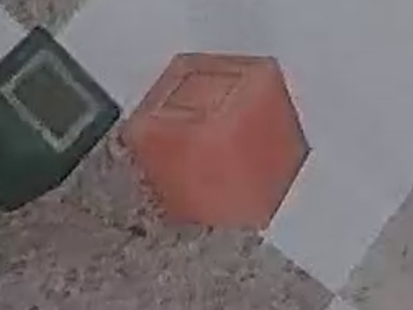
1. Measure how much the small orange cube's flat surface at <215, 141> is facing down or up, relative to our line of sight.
Down by 5 degrees
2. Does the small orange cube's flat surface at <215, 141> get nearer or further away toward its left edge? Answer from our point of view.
Nearer
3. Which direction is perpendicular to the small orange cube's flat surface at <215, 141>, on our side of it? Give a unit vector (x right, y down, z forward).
[0.35, 0.10, -0.93]
